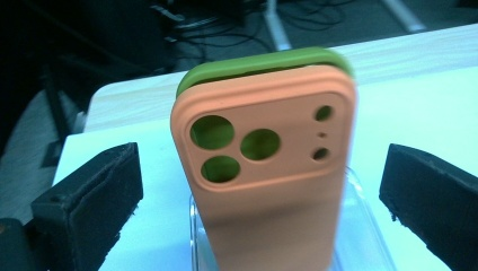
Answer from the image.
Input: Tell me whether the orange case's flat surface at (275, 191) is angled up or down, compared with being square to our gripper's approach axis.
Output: Down.
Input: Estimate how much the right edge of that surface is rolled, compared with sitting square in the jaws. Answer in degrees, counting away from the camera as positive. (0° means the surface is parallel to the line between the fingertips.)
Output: 8
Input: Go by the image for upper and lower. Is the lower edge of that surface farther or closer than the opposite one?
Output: Farther.
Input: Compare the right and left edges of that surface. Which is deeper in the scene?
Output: Right.
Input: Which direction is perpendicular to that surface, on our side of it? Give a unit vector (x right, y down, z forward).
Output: (0.14, 0.54, -0.83)
